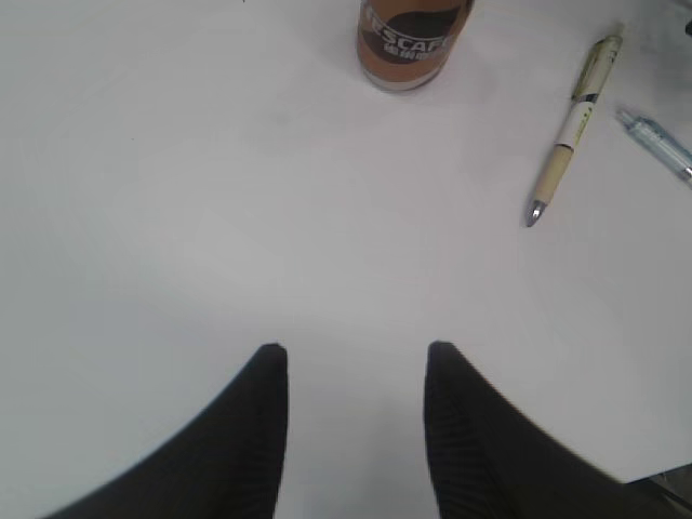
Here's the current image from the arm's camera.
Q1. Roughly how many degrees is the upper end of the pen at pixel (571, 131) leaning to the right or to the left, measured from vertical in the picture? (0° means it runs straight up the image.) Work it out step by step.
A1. Ends: upper (616, 23); lower (530, 227)
Result: to the right by 23 deg

